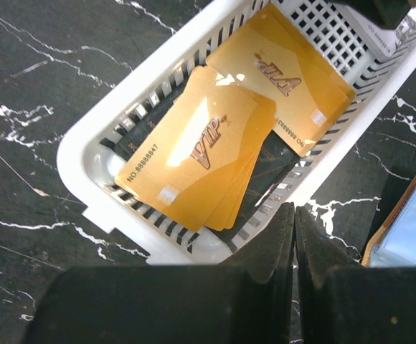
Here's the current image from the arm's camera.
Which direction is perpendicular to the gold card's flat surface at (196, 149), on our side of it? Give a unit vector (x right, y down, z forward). (0.05, -0.01, -1.00)
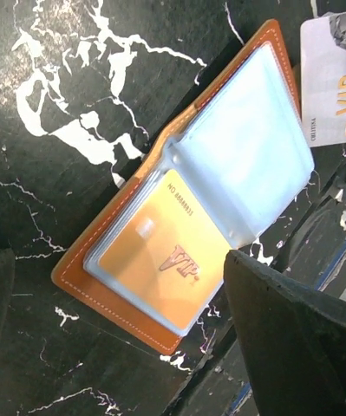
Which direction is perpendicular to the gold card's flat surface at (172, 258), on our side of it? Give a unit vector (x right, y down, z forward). (0.64, 0.34, -0.69)
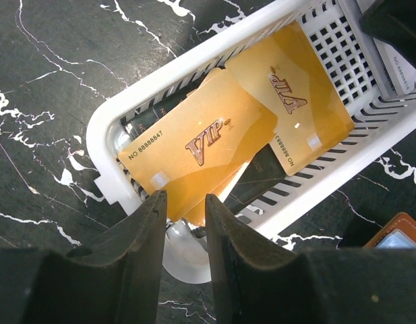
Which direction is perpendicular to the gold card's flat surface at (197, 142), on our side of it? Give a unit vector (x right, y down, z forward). (0.28, -0.02, -0.96)
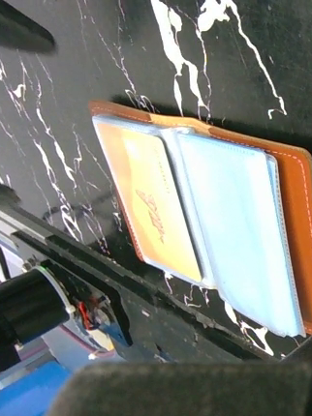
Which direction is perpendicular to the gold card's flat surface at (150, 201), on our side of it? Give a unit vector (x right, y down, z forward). (-0.82, 0.41, -0.41)
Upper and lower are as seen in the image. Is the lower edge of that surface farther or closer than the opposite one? Farther
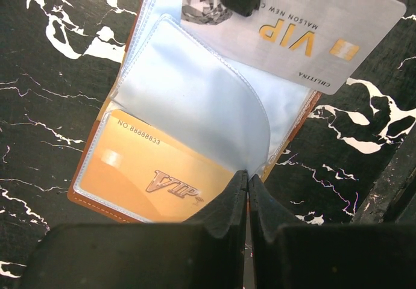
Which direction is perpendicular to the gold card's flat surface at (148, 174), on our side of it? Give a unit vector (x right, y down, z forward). (-0.14, 0.31, -0.94)
